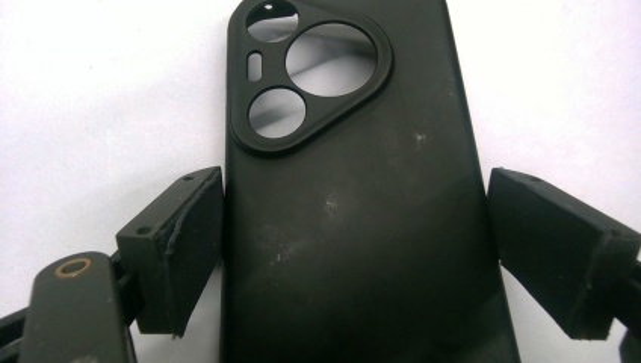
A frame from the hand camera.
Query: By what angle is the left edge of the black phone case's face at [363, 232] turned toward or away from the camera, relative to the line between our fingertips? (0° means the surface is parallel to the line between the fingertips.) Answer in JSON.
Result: {"direction": "away", "degrees": 2}
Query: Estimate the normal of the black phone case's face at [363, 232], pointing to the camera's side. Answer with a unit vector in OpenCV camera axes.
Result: [-0.03, -0.25, -0.97]
